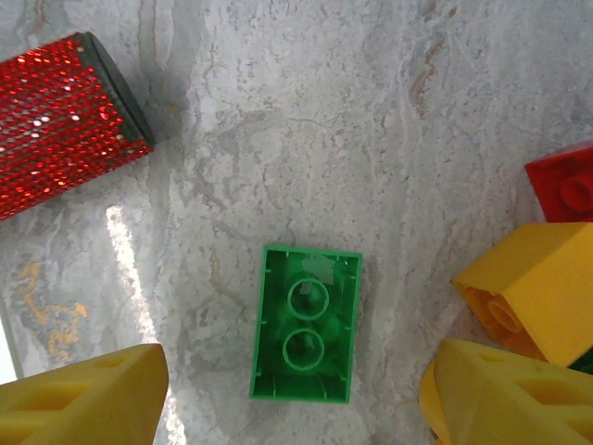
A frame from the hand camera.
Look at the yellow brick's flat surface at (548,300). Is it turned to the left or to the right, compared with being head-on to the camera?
to the right
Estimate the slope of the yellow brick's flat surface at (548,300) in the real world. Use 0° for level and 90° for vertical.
1 degree
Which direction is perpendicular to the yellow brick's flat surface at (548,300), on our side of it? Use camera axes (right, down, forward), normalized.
[0.08, -0.02, -1.00]
